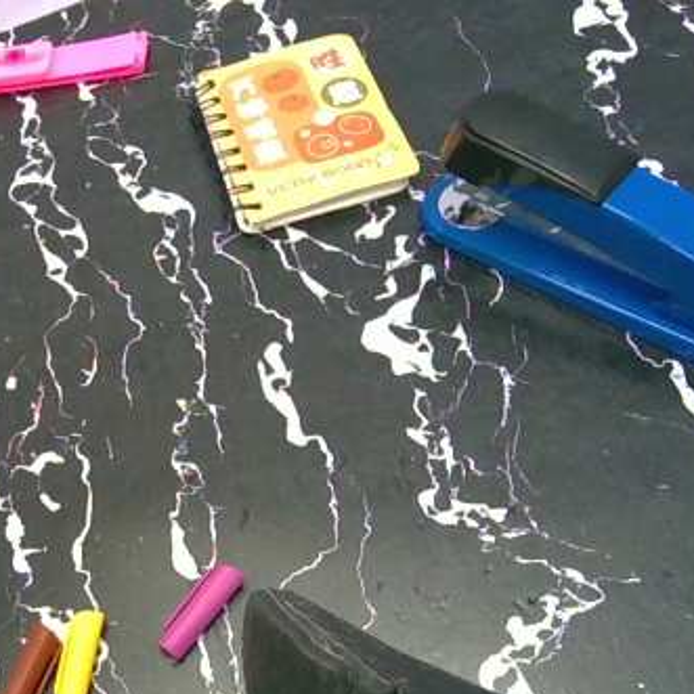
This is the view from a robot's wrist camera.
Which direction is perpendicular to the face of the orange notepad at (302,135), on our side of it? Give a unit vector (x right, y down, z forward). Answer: (0.05, -0.55, -0.83)
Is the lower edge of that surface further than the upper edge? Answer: no
